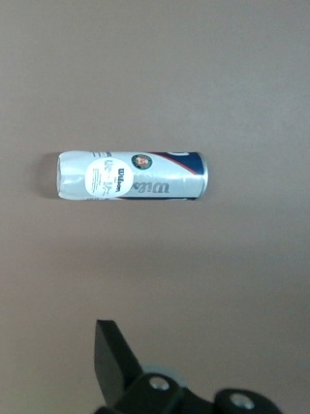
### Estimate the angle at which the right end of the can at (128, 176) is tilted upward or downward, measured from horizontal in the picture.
0 degrees

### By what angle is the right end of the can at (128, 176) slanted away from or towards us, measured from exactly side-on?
Away from us by 15 degrees

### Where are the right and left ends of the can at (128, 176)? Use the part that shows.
(207, 176) and (57, 176)

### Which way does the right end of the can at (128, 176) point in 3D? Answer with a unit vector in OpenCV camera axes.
x=0.95, y=0.00, z=0.32

